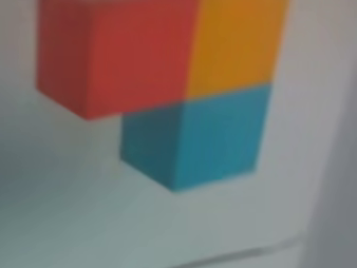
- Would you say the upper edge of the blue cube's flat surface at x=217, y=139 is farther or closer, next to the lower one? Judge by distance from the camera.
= Closer.
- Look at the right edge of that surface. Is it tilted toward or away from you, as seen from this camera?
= Away from me.
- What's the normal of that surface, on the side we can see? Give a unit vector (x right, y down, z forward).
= (0.55, 0.38, -0.74)
